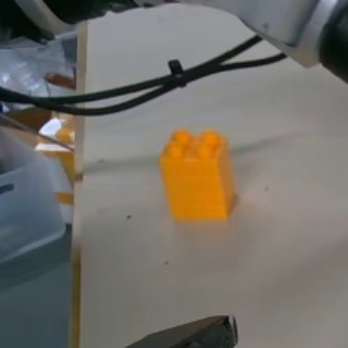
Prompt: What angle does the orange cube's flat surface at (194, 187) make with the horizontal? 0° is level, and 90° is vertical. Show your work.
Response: Normal (right, down, forward): x=-0.23, y=0.52, z=-0.83
Up: x=-0.16, y=-0.87, z=-0.47
Result: 89 deg

